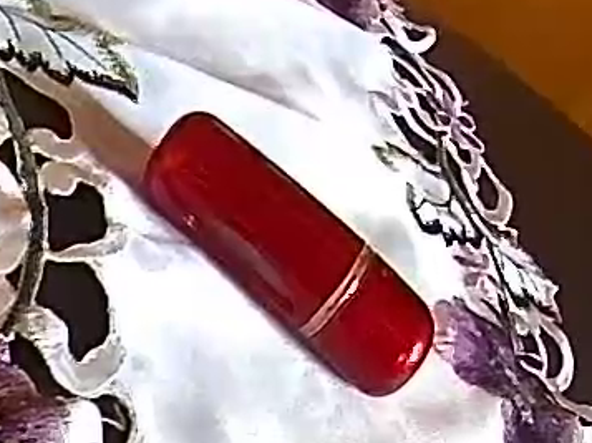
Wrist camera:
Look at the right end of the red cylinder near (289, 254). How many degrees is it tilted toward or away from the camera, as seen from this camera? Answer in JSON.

{"direction": "toward", "degrees": 1}

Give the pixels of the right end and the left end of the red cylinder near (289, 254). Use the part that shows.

(414, 372) and (154, 146)

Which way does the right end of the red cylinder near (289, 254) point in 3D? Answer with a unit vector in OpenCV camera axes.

[0.79, 0.61, -0.02]

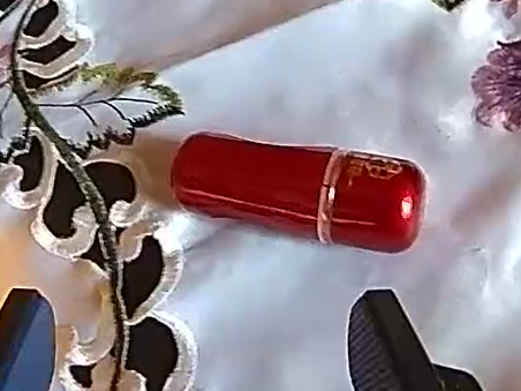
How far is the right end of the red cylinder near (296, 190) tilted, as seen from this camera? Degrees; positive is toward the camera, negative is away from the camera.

20

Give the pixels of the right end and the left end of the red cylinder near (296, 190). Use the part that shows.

(422, 212) and (171, 168)

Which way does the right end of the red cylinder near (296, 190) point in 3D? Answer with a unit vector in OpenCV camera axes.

[0.91, 0.17, -0.38]

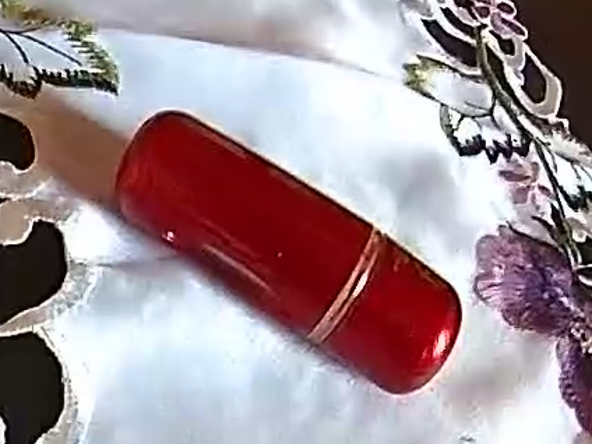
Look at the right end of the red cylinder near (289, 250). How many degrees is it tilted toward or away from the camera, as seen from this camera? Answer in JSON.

{"direction": "toward", "degrees": 1}

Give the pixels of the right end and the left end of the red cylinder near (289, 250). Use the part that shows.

(447, 359) and (122, 152)

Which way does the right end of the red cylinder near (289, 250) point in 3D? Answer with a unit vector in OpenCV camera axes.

[0.86, 0.50, -0.03]

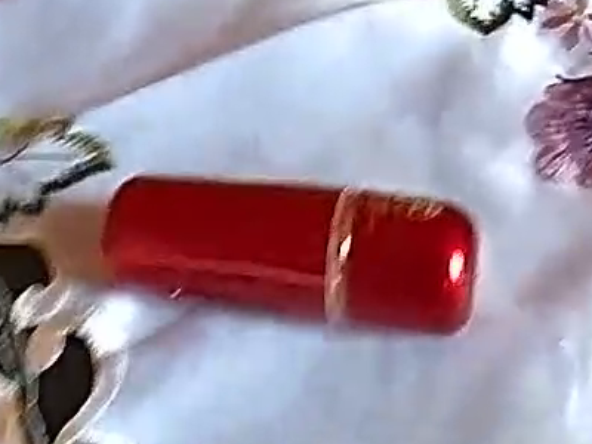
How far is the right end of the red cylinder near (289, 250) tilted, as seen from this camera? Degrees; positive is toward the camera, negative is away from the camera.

18

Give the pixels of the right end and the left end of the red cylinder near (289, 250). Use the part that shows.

(474, 280) and (102, 228)

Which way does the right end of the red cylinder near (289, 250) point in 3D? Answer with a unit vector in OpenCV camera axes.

[0.95, 0.11, -0.29]

